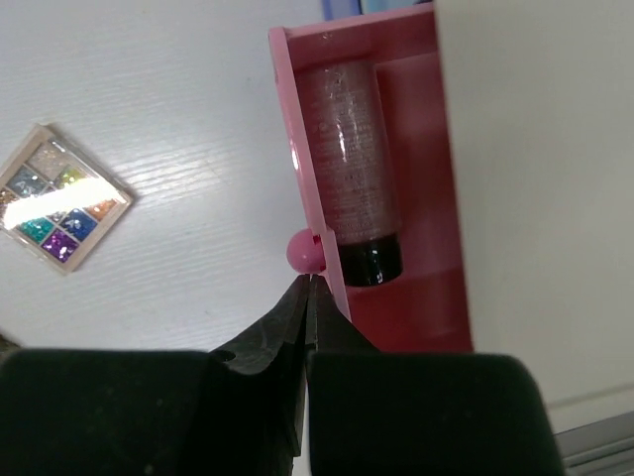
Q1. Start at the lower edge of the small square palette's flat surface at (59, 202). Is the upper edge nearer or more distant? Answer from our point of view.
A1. nearer

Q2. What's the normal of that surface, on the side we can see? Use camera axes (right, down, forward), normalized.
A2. [0.09, 0.22, -0.97]

